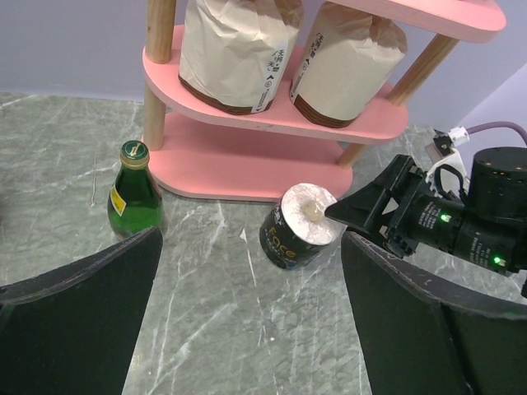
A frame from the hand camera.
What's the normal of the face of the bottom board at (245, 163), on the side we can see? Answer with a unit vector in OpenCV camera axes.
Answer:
(0.31, -0.51, -0.80)
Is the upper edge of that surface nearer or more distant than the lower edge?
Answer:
more distant
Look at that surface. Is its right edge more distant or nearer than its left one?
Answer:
more distant
